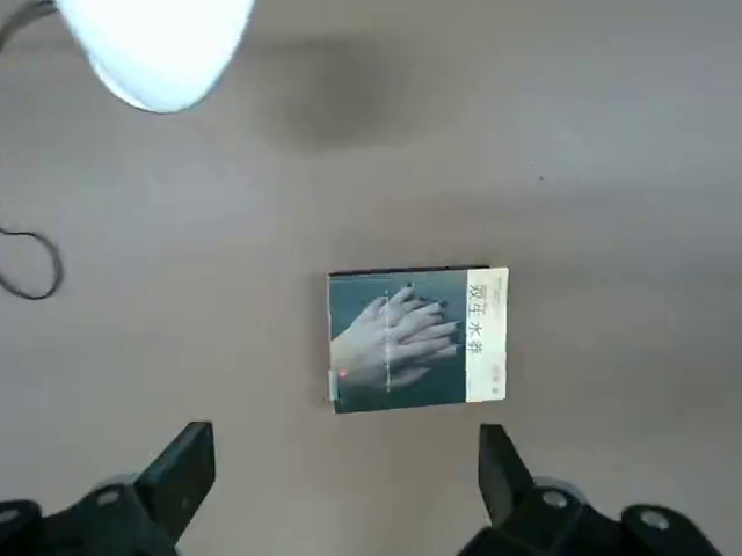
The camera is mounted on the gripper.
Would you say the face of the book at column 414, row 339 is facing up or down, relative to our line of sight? Down
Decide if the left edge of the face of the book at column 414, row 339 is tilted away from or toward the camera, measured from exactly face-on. Toward the camera
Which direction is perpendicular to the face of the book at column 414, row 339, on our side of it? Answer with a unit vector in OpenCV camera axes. (0.14, 0.14, -0.98)
